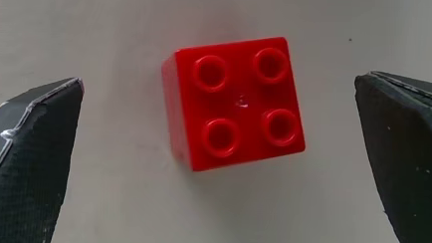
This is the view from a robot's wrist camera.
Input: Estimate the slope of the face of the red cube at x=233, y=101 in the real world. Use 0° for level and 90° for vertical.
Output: 6°
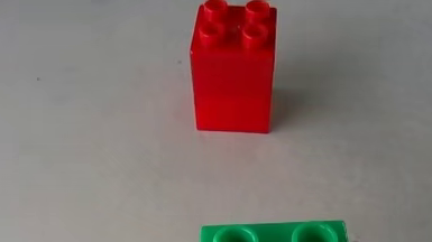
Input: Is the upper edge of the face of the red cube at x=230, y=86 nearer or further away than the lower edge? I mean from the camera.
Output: nearer
